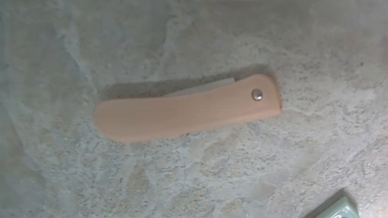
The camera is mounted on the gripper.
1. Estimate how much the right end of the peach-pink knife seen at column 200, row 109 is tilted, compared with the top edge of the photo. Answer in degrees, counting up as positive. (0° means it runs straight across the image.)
12
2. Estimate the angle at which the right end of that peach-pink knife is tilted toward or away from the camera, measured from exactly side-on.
Toward by 27 degrees.
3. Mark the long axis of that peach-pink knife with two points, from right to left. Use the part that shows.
column 279, row 92 and column 96, row 132
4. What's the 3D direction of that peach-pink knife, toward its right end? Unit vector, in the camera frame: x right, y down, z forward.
(0.87, -0.25, -0.44)
